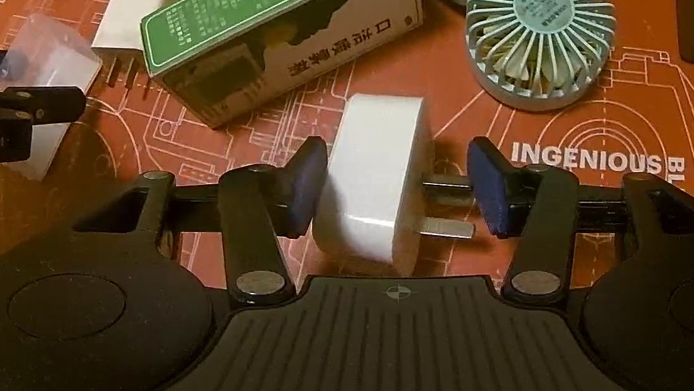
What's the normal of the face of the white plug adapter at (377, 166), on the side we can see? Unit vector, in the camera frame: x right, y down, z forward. (-0.20, -0.38, -0.90)
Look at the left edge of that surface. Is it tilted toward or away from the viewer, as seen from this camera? Away.
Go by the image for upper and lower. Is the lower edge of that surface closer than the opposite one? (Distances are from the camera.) Yes.
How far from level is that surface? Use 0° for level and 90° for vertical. 12 deg.
